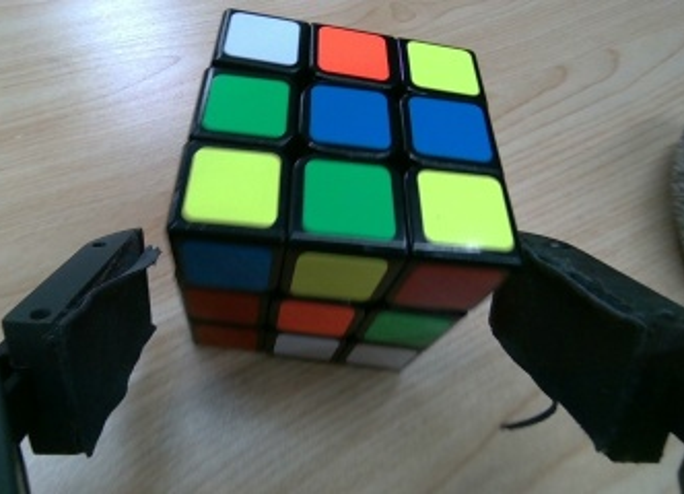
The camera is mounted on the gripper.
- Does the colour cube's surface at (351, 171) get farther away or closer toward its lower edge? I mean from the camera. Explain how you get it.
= Normal (right, down, forward): (0.21, -0.47, -0.86)
Result: Closer.
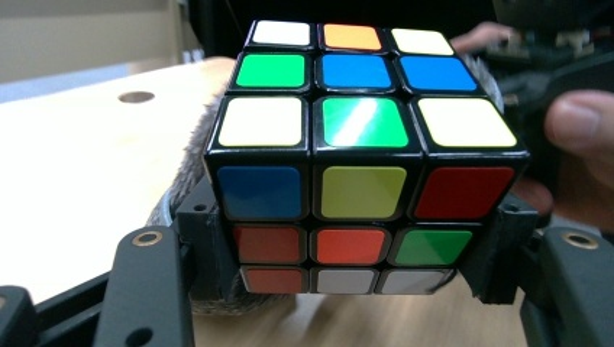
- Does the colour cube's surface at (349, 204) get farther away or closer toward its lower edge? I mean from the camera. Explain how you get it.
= Normal (right, down, forward): (-0.03, 0.68, -0.73)
Result: Farther away.
